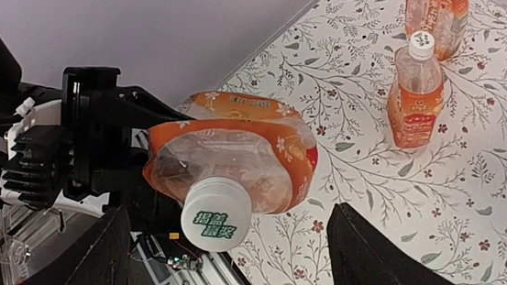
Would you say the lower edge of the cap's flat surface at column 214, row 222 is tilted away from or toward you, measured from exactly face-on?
away
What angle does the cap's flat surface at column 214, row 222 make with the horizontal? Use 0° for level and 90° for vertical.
47°
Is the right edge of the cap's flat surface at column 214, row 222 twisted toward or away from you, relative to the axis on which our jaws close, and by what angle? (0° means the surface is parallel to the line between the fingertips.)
toward by 2°
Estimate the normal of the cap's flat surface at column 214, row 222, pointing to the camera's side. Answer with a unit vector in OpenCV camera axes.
(0.06, 0.27, -0.96)
